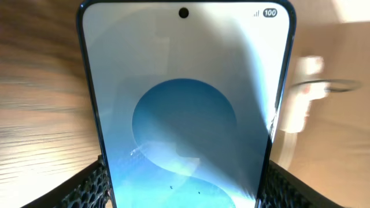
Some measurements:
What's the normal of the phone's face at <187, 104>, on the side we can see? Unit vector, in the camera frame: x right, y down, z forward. x=-0.02, y=0.34, z=-0.94
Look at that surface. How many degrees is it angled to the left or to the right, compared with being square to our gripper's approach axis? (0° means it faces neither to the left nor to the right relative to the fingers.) Left by 1°.
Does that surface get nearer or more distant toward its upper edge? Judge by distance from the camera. Nearer.
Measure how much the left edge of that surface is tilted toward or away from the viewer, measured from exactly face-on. Away by 1°.
